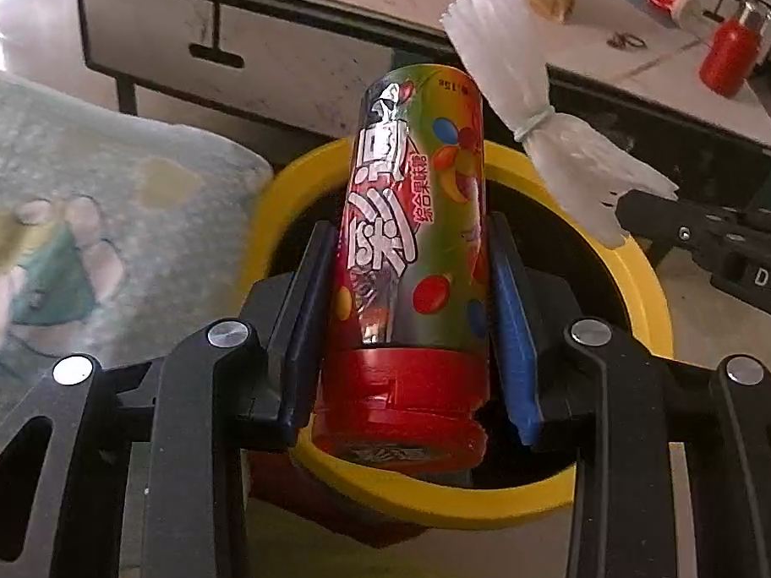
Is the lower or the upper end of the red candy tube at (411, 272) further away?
upper
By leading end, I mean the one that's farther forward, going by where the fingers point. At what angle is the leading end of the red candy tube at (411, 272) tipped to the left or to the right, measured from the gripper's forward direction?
6 degrees right
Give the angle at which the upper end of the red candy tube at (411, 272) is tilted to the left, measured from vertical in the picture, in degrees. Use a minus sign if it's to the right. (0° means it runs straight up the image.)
-5
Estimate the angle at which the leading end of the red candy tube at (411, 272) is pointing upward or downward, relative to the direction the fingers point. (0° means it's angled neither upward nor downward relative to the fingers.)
37 degrees up
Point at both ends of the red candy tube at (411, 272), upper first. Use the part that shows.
(427, 64) and (392, 478)
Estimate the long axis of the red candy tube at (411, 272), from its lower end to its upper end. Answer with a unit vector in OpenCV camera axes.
[0.10, -0.94, 0.32]
